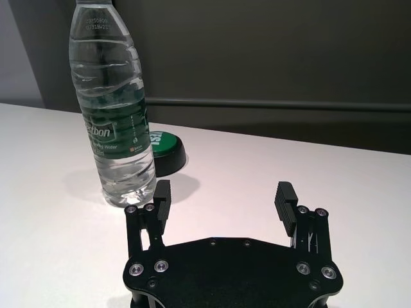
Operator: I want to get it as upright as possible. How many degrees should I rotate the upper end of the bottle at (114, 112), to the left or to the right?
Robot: 0°
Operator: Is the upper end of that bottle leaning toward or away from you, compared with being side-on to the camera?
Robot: toward me
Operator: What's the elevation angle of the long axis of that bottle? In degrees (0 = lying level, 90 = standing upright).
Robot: 88°
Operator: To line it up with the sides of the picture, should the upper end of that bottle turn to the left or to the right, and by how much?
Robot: turn it to the right by 12°
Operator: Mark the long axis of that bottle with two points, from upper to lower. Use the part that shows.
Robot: (91, 0) and (134, 206)
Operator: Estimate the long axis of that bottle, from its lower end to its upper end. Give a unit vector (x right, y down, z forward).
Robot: x=-0.03, y=-0.88, z=-0.47
